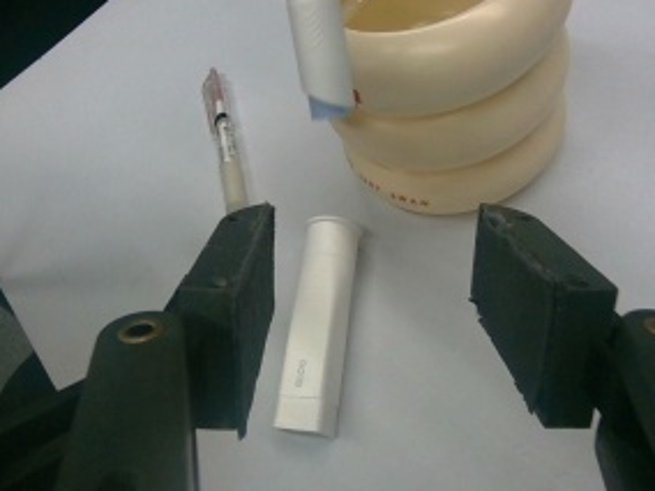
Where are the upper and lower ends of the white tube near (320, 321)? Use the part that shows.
(334, 218) and (305, 432)
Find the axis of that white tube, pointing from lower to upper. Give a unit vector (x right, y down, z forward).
(0.13, -0.89, 0.43)
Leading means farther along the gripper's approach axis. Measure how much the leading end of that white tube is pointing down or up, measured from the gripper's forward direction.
43° up
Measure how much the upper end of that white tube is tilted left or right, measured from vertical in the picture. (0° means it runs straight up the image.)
8° right
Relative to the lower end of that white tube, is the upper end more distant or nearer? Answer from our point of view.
More distant
